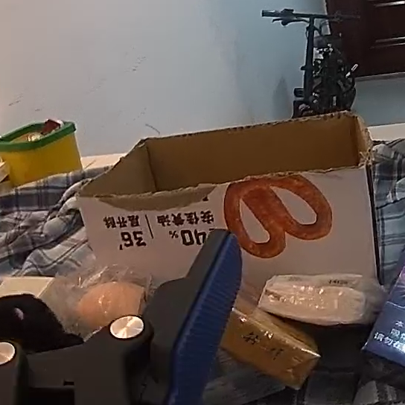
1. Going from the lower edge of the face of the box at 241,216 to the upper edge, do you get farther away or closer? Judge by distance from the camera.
Closer
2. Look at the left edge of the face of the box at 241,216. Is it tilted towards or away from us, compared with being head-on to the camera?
Away from us
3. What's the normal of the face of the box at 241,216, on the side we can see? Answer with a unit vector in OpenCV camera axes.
[-0.32, 0.40, -0.86]
